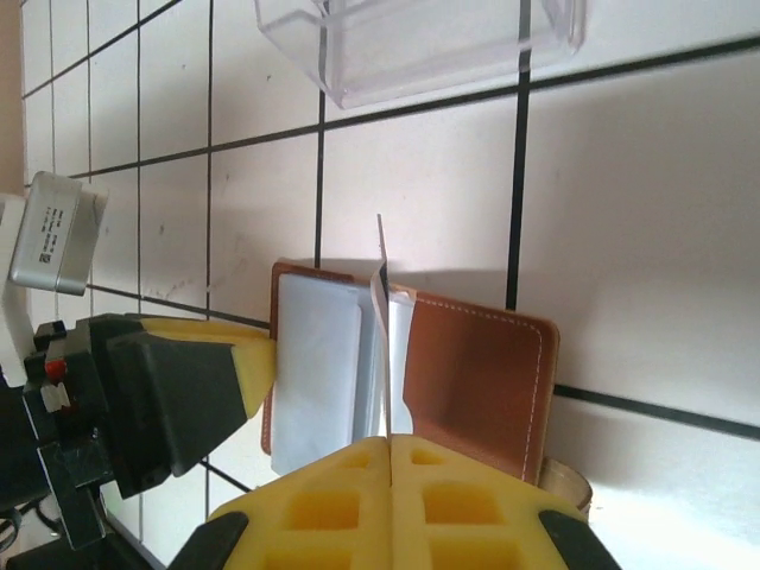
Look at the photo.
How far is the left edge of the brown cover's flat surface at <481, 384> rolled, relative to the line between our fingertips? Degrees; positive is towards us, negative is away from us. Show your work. Normal (right, down, forward): [-0.66, -0.02, -0.75]
Line between the fingertips: [1.00, -0.02, -0.01]
Result: -41
